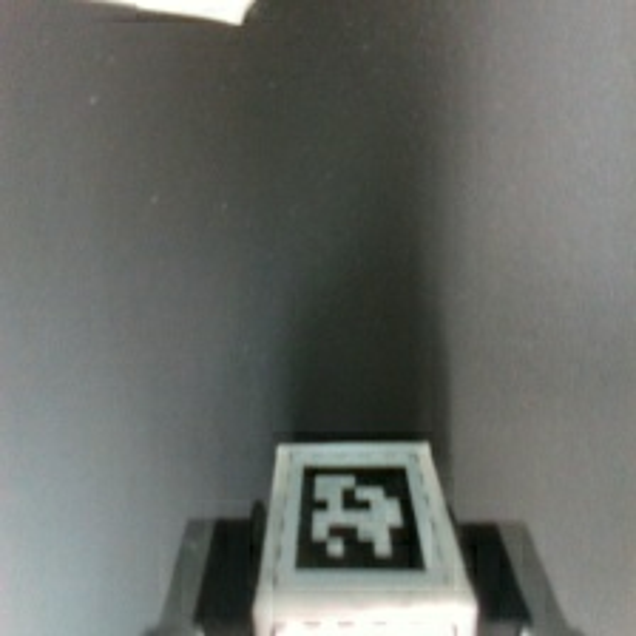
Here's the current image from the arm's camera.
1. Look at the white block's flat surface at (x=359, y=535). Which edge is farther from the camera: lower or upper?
upper
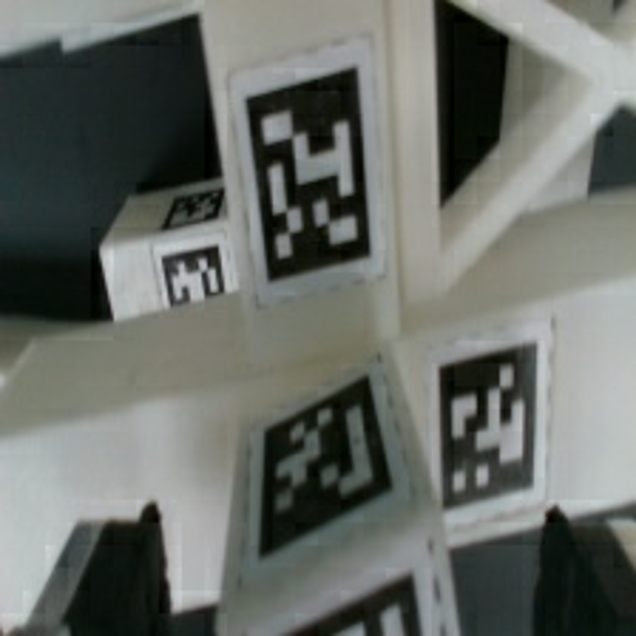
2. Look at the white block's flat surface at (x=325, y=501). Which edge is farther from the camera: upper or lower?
upper
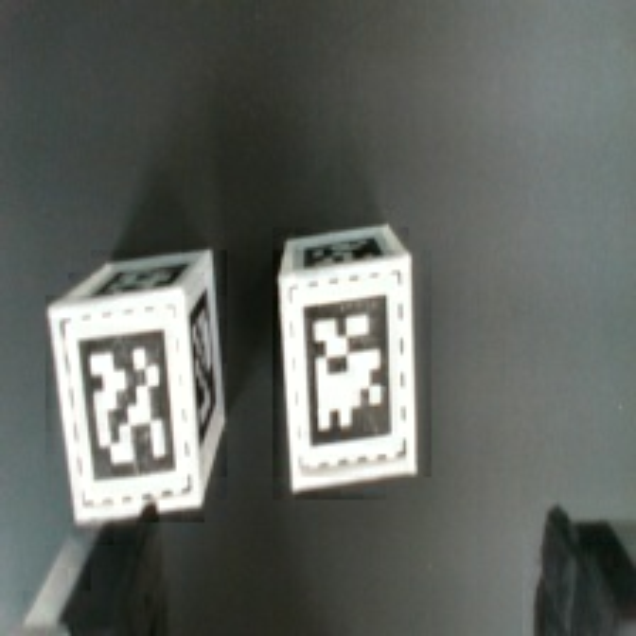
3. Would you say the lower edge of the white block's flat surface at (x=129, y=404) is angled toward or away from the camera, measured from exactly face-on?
away
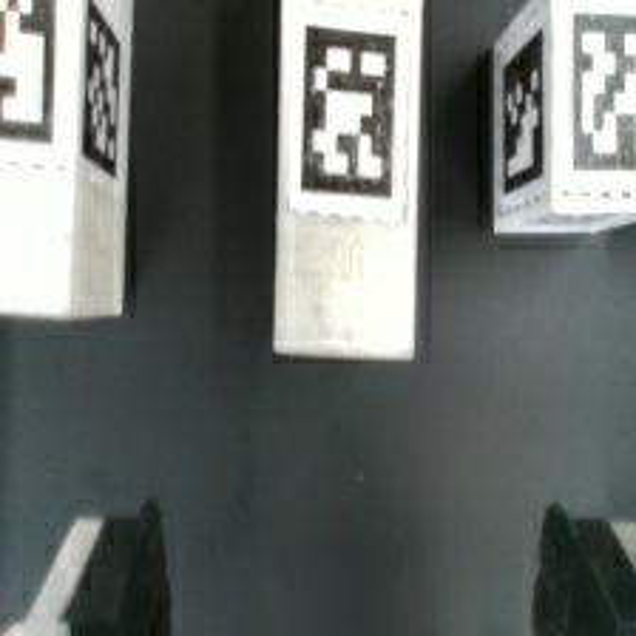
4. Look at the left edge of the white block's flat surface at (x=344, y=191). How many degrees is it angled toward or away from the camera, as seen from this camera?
7° toward
